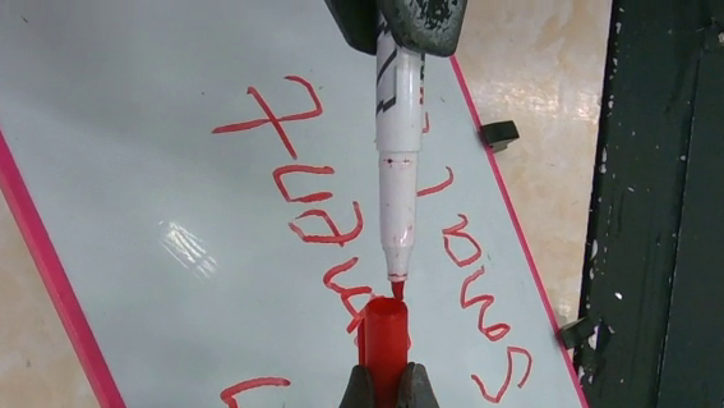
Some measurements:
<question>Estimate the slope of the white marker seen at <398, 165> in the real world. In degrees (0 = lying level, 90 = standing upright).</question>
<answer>20°</answer>
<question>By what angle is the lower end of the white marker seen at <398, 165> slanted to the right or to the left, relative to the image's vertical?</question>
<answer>to the left by 1°</answer>
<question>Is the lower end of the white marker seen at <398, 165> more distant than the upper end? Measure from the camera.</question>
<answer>yes</answer>
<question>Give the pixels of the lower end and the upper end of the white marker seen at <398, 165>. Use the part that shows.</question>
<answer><397, 298> and <400, 15></answer>
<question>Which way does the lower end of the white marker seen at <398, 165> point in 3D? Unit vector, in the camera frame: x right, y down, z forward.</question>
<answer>x=0.01, y=0.97, z=0.25</answer>
